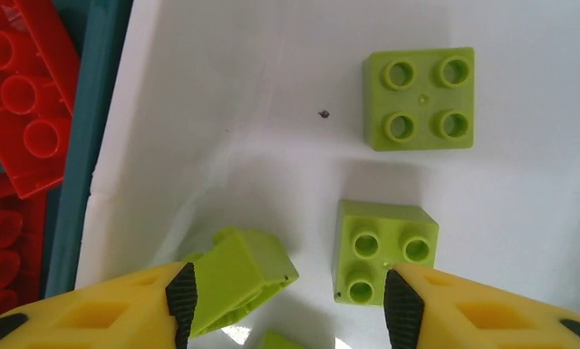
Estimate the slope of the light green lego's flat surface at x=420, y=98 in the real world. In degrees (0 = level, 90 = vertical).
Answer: 2 degrees
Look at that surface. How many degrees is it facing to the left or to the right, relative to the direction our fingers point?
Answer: left by 4 degrees
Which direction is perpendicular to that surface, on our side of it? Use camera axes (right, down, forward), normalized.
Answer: x=-0.08, y=0.23, z=-0.97
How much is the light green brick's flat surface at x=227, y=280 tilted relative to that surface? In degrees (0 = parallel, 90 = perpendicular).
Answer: 33 degrees
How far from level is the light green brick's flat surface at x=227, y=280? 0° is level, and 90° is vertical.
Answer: 33 degrees
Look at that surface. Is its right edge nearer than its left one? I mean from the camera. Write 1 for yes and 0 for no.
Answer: 1
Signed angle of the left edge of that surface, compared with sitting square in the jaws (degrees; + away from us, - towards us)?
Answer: 19
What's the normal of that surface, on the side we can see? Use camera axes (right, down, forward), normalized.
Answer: x=-0.34, y=-0.28, z=-0.90
